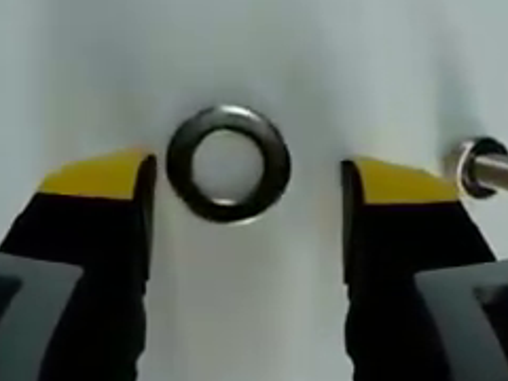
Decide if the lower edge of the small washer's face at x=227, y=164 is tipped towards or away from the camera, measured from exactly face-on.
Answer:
away from the camera
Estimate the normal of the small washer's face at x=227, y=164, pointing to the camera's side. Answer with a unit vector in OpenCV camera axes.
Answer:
x=0.03, y=0.20, z=-0.98
